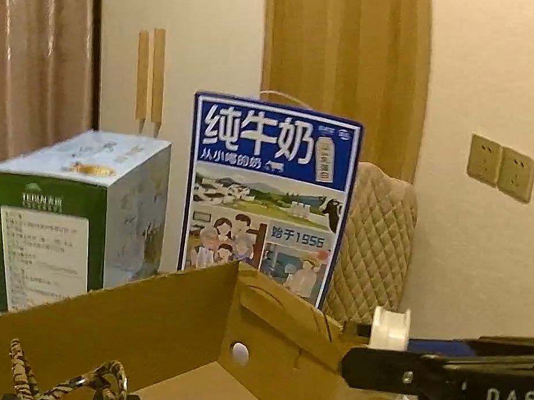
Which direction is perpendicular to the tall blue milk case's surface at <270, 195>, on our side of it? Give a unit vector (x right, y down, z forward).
(-0.02, 0.25, -0.97)
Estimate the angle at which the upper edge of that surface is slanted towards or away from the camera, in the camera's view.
14° towards the camera
